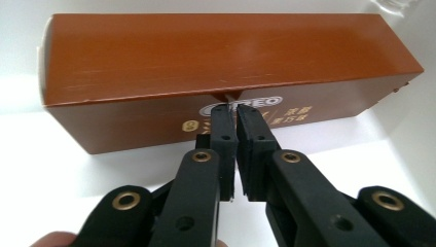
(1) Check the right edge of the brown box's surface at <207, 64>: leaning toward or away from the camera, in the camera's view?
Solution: Away.
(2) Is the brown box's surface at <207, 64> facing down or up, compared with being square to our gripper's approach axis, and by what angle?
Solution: Up by 44°.
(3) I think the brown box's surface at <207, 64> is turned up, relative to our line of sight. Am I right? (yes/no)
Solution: Yes.
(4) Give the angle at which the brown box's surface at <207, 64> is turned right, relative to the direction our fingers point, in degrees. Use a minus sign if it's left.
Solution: 15
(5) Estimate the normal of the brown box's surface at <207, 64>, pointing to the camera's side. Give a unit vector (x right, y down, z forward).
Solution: (0.18, -0.44, -0.88)
